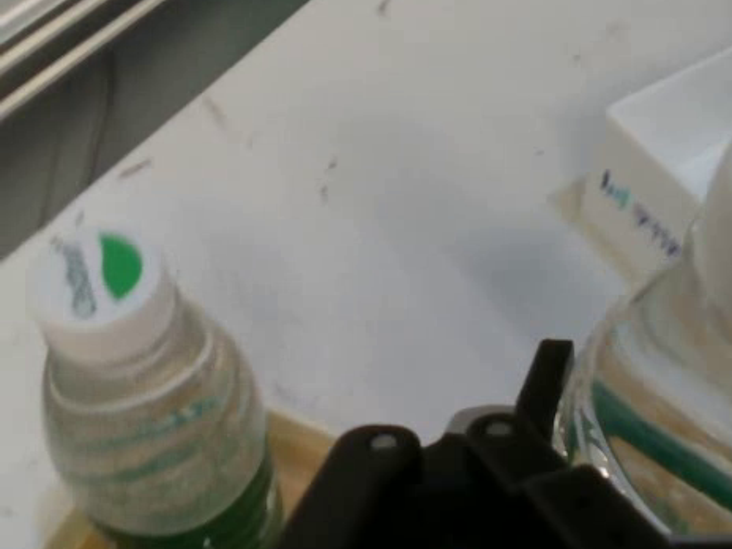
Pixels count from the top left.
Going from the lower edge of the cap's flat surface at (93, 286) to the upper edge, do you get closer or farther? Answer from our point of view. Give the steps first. Normal (right, down, forward): (-0.07, -0.58, -0.81)
Result: Farther.
